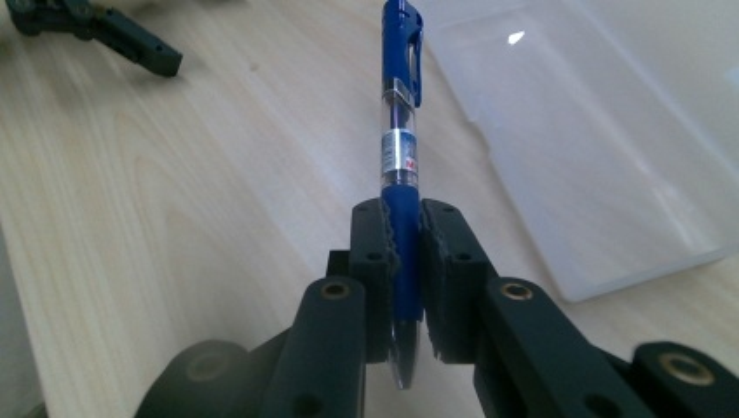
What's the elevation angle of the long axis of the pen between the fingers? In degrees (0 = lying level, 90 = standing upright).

7°

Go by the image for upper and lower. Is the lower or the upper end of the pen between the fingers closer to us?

the lower end

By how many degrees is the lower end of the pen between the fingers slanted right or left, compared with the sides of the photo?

right by 2°

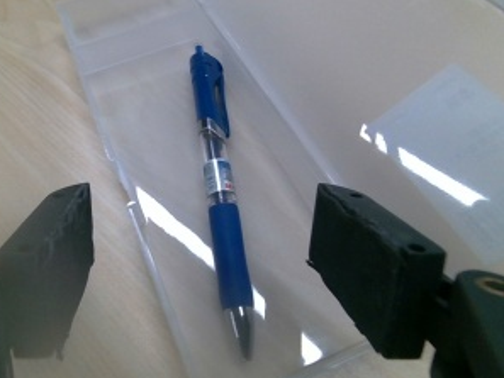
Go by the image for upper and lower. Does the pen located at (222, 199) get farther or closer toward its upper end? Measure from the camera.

farther

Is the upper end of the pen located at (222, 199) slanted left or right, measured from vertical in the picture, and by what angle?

left by 7°

